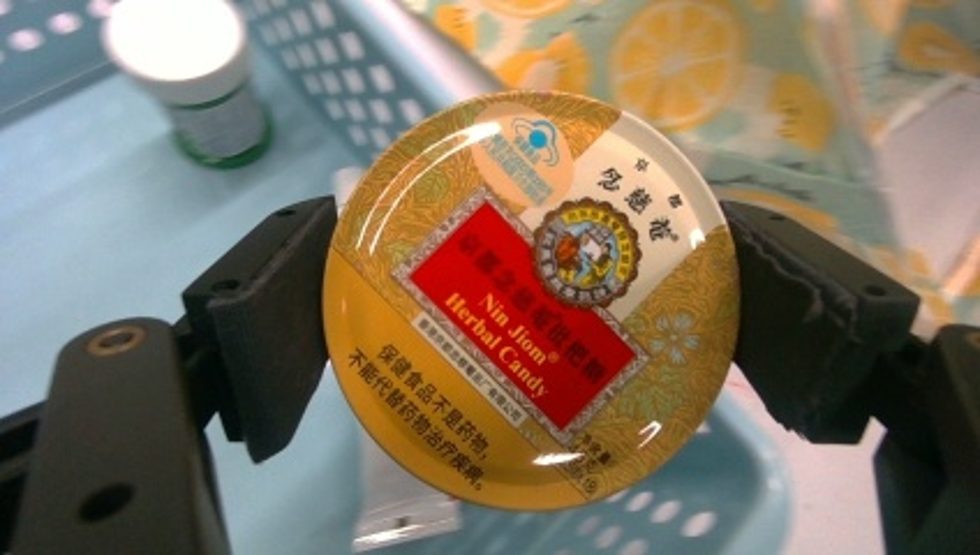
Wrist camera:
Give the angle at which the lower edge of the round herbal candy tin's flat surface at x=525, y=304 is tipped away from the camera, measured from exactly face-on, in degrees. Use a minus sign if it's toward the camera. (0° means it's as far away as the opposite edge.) 5
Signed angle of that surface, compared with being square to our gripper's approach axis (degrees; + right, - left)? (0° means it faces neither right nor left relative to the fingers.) 2
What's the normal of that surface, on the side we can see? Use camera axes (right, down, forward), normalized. x=0.04, y=0.04, z=-1.00
